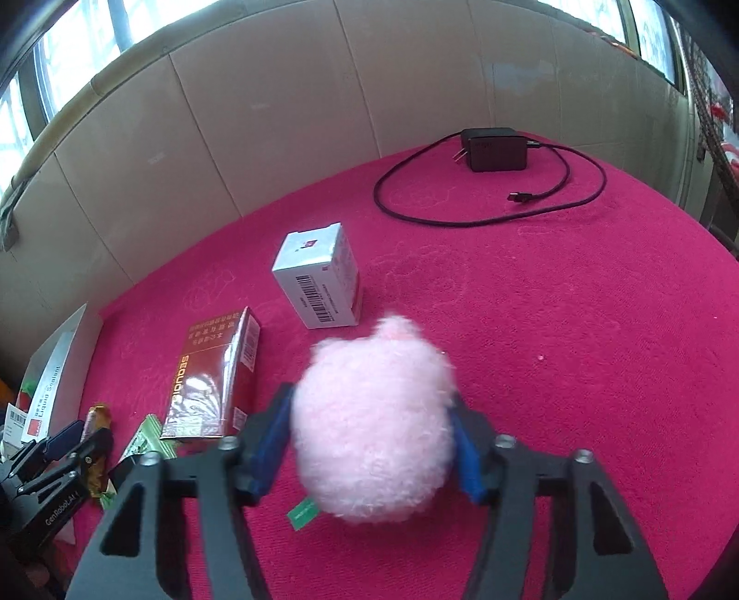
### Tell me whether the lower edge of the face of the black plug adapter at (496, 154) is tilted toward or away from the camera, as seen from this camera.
Away.

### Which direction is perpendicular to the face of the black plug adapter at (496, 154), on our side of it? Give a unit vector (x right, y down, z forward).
x=-0.07, y=0.68, z=-0.73

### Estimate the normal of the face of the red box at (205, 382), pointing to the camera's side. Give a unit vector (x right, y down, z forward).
x=-0.20, y=-0.67, z=-0.71

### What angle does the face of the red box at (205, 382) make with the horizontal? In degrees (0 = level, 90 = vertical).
2 degrees.

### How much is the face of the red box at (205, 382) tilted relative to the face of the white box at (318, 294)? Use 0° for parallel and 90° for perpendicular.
89 degrees.

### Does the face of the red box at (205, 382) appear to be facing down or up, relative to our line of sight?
Up.

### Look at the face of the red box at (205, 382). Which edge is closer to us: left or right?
Right.

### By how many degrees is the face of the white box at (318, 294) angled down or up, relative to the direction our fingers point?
Down by 34 degrees.

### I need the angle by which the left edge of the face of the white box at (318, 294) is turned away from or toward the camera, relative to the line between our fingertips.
Away by 4 degrees.

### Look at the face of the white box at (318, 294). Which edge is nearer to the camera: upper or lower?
Upper.

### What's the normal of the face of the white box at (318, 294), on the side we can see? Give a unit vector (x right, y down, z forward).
x=-0.05, y=0.72, z=-0.69

